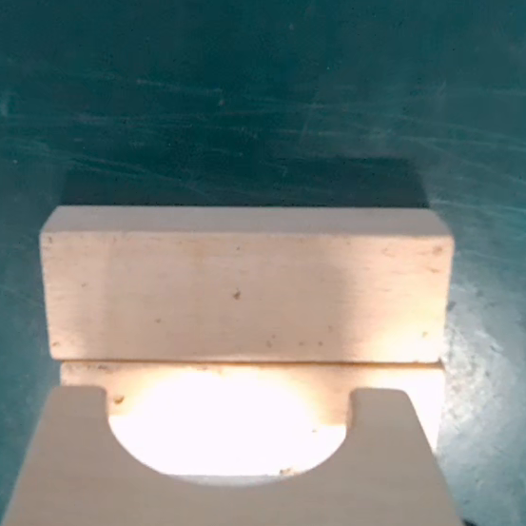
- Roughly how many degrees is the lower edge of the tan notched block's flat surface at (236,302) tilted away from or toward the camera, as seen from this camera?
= 25 degrees away from the camera.
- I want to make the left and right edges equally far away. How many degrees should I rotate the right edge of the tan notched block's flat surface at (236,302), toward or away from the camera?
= Turn it 1 degree toward the camera.
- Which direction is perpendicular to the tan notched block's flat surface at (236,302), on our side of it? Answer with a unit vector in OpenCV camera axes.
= [0.05, 0.38, -0.92]
